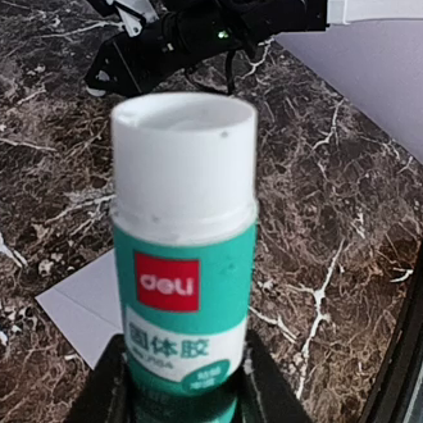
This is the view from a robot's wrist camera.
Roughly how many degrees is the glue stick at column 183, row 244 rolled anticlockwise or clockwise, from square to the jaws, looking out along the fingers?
0°

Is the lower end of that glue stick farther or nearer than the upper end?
farther

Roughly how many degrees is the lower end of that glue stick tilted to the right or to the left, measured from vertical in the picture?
1° to the right

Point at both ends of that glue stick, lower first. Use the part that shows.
column 186, row 395 and column 179, row 93

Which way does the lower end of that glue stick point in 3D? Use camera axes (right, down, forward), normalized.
x=0.00, y=0.89, z=0.46

